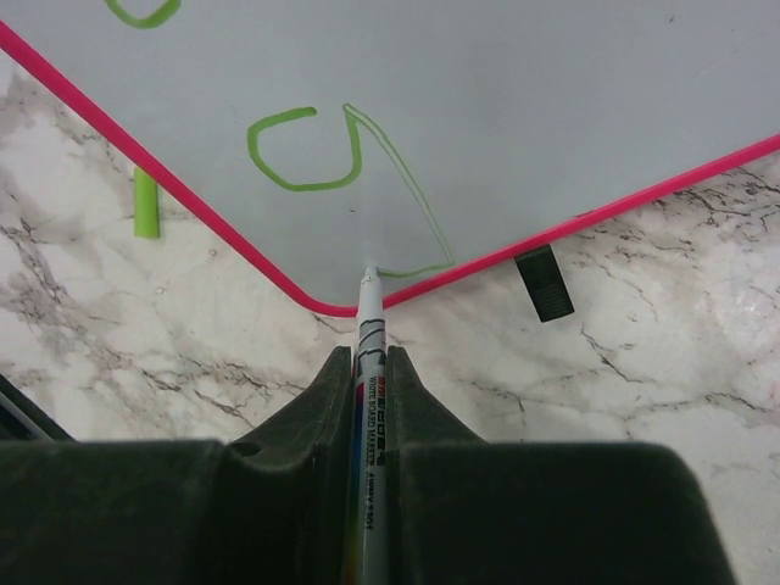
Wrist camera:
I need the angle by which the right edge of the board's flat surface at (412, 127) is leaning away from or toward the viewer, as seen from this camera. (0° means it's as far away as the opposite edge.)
away by 7 deg
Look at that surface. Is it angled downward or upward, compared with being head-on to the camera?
down
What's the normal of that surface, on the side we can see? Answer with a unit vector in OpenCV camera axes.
[0.07, 0.67, -0.74]
